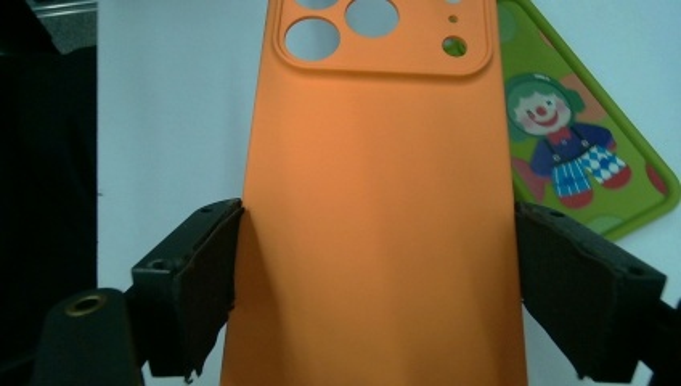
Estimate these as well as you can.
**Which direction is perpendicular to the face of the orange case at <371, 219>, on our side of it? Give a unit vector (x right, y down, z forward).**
(-0.01, -0.23, -0.97)

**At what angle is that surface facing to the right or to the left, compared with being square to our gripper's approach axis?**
Left by 1°

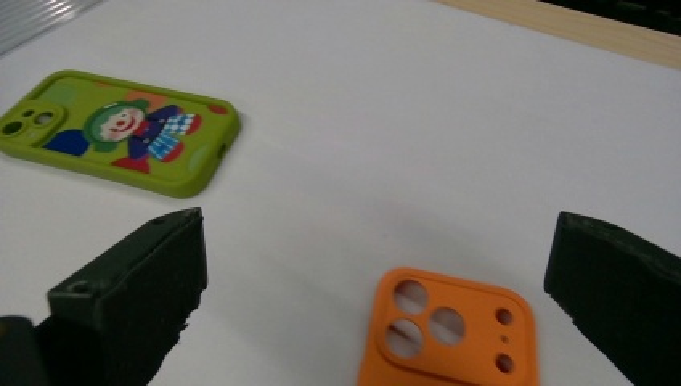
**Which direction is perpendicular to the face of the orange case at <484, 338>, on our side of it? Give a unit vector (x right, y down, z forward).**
(0.00, -0.55, -0.83)

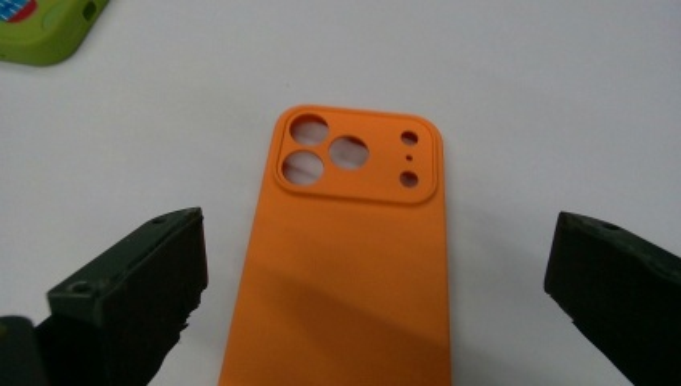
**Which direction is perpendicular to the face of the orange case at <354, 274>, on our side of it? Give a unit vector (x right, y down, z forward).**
(0.03, -0.42, -0.91)

